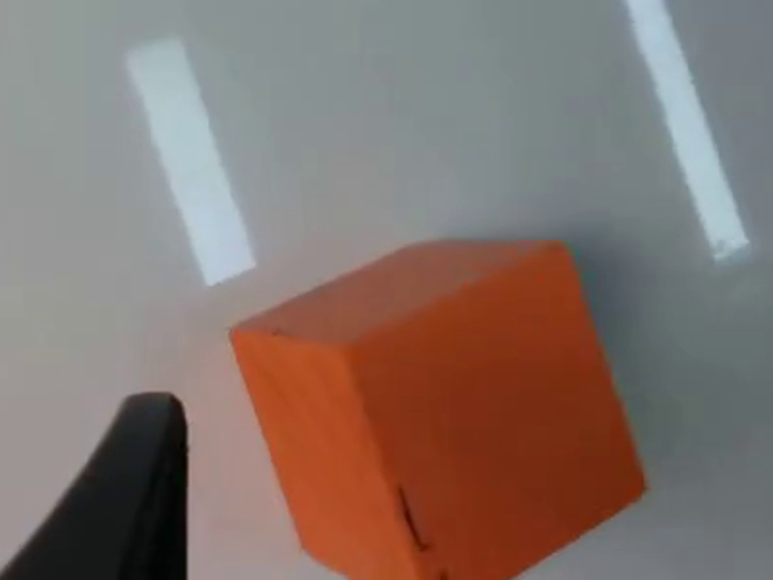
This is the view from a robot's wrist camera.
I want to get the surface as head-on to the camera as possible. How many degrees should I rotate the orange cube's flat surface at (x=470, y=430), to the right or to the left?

turn it 34 degrees left

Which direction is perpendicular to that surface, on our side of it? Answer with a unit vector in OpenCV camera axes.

(0.51, -0.06, -0.86)

